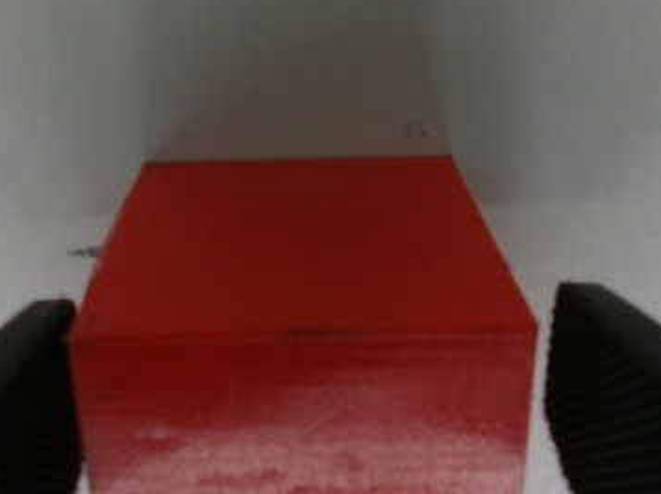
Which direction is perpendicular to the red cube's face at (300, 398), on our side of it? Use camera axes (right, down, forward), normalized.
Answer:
x=0.08, y=0.44, z=-0.89
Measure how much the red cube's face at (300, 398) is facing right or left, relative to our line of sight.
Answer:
3° right
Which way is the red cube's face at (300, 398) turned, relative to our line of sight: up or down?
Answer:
down
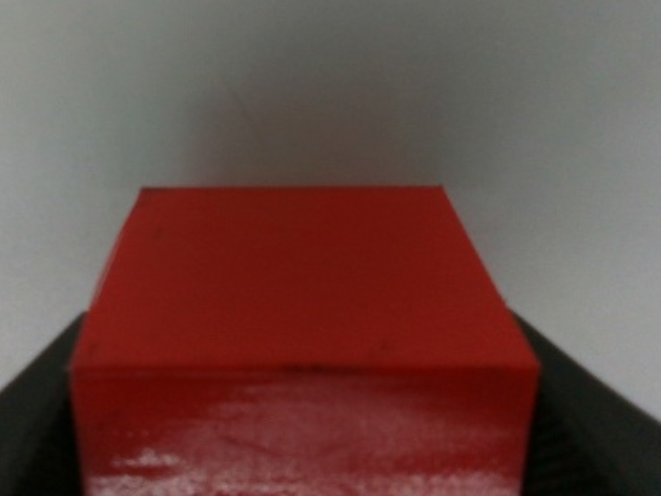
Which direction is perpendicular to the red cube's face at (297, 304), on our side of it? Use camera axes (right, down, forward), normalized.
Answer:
x=0.07, y=-0.87, z=-0.48
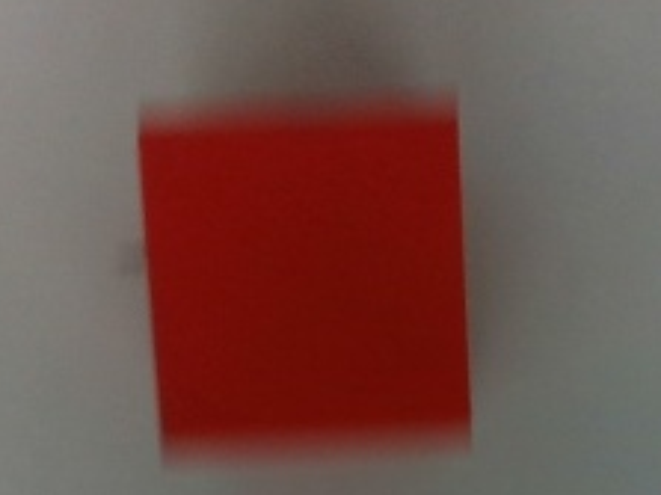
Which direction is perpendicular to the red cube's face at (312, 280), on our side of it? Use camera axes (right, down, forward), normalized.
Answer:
x=0.00, y=-0.07, z=-1.00
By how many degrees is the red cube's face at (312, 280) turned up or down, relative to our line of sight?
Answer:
3° up
